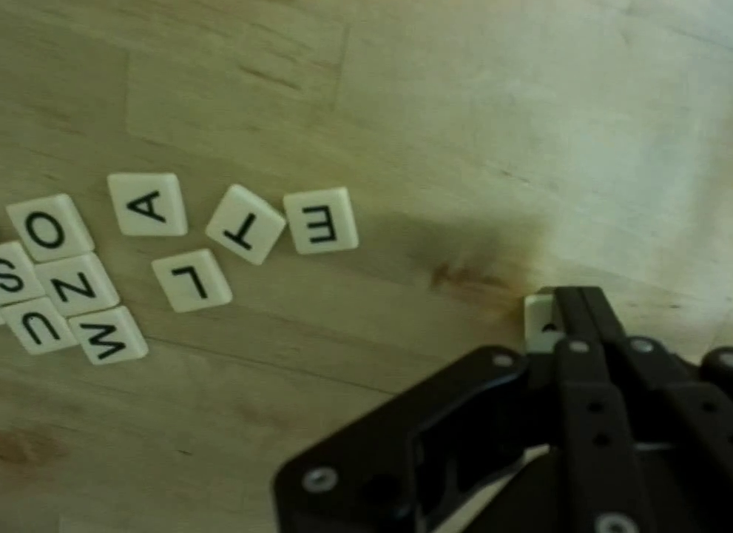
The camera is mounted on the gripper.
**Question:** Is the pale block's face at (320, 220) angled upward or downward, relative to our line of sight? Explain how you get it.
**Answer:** Normal (right, down, forward): [-0.16, 0.40, -0.90]
Result: Down

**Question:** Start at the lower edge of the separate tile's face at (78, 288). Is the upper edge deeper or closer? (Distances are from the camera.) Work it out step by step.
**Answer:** Normal (right, down, forward): [-0.17, 0.39, -0.90]
Result: Closer

